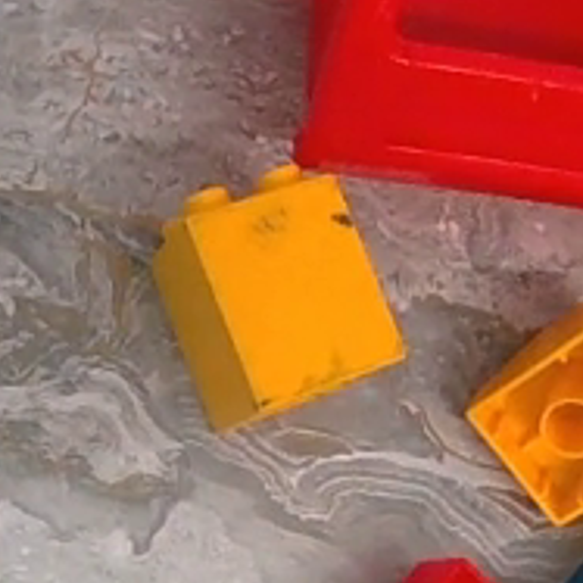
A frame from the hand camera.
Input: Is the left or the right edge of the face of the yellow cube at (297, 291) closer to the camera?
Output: The left edge.
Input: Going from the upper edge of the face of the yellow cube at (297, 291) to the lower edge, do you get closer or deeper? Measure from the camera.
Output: Closer.
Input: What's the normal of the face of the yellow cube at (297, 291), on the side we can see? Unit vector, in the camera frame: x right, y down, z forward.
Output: [0.32, -0.26, -0.91]
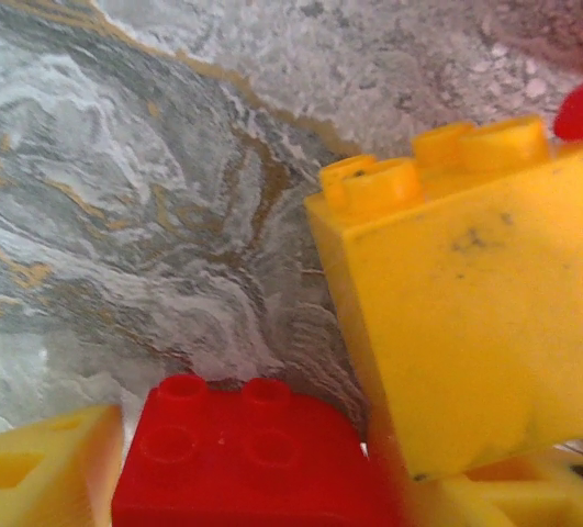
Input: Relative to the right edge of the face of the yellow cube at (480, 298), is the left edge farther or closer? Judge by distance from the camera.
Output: Closer.
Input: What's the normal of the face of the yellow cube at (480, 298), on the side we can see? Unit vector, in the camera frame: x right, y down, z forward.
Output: [0.10, 0.26, -0.96]
